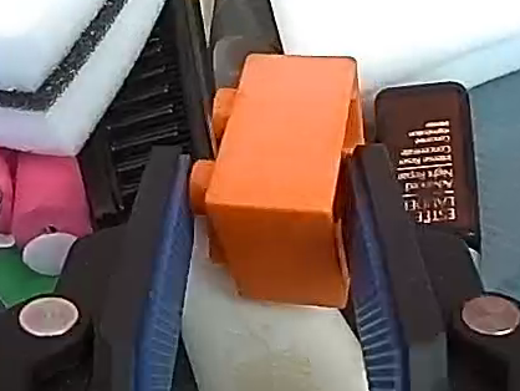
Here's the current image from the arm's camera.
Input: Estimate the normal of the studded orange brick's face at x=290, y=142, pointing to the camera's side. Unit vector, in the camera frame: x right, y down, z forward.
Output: x=-0.07, y=-0.47, z=-0.88
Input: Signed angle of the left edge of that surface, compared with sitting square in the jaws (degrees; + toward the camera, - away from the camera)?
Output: -4
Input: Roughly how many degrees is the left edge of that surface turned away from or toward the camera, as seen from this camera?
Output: 3° away.
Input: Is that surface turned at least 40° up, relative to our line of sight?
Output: No.
